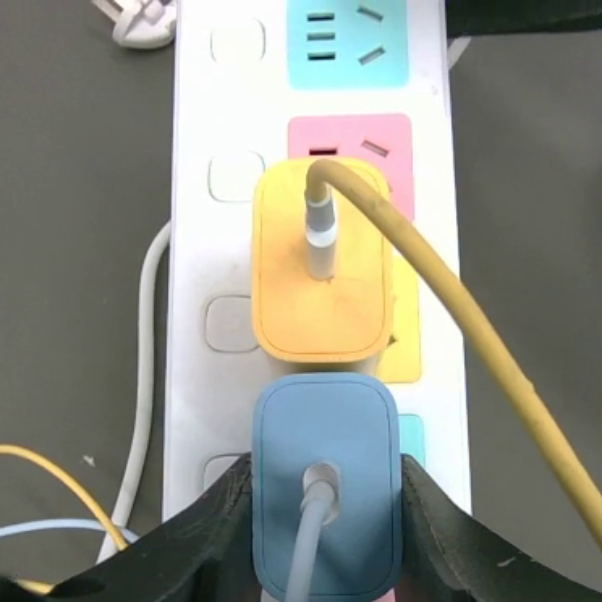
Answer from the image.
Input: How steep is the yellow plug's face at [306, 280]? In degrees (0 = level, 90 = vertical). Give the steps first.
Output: Normal (right, down, forward): x=-0.05, y=-0.35, z=-0.93
Up: x=0.03, y=-0.42, z=-0.90
Result: 6°
